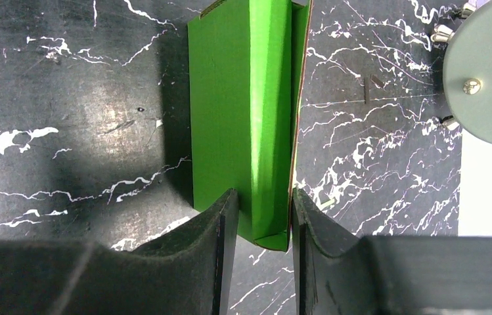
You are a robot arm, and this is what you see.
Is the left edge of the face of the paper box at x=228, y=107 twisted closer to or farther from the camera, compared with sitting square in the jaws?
Farther from the camera.

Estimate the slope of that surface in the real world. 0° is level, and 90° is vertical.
88°.

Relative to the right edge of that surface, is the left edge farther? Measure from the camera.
Yes.

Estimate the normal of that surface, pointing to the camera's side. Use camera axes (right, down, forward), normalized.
(-0.84, 0.08, -0.53)

